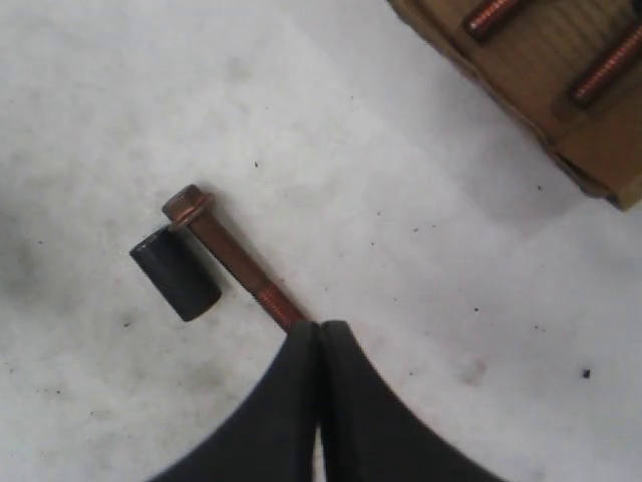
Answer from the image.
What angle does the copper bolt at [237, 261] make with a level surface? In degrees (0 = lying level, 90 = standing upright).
7°

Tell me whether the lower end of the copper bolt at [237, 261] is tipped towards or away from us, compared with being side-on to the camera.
away

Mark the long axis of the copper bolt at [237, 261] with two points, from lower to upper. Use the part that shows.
[297, 326] and [176, 194]

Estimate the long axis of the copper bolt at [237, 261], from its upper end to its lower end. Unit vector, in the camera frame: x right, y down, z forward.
(0.60, 0.72, 0.35)

